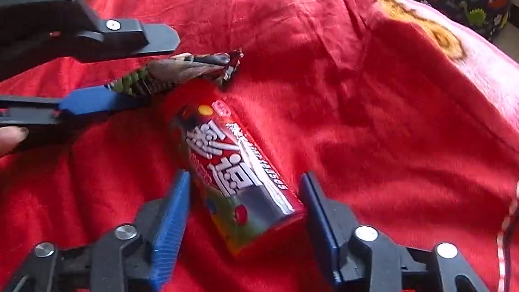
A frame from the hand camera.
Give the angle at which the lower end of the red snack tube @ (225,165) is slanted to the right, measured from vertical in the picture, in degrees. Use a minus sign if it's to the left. 28
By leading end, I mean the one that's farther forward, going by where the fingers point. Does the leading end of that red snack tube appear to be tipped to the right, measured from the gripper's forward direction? Nope
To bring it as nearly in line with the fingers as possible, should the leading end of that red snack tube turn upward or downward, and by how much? Turn it down by 30 degrees
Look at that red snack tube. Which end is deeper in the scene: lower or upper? Upper
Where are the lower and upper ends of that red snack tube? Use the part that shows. (269,245) and (184,83)
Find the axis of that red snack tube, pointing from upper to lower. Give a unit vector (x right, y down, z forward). (0.46, 0.71, -0.53)
